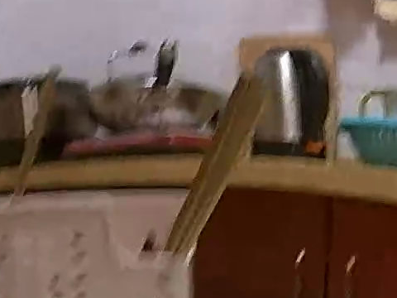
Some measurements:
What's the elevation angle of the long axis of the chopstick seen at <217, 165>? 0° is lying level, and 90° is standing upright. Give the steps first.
Ends: upper <259, 78>; lower <174, 254>
Axis, lower to upper (right, down, forward): [0.40, -0.87, -0.30]
Up: [-0.01, -1.00, 0.06]
Result: 57 degrees
